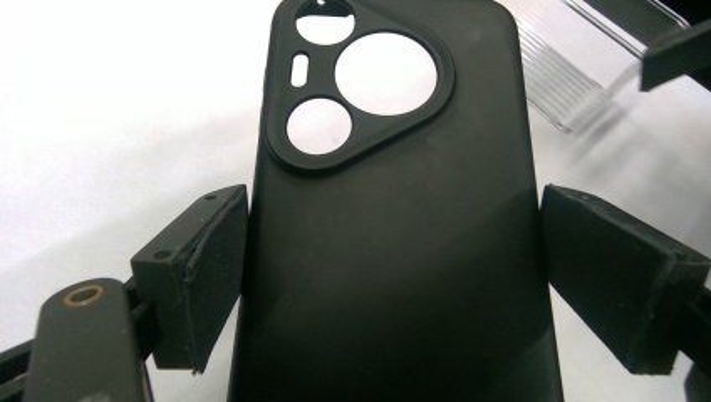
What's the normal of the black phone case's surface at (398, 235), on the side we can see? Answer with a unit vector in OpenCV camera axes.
x=0.01, y=-0.27, z=-0.96
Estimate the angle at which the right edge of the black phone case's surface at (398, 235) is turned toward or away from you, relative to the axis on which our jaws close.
1° away.
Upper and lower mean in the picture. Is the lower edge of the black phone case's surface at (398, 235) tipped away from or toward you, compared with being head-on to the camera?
Toward.
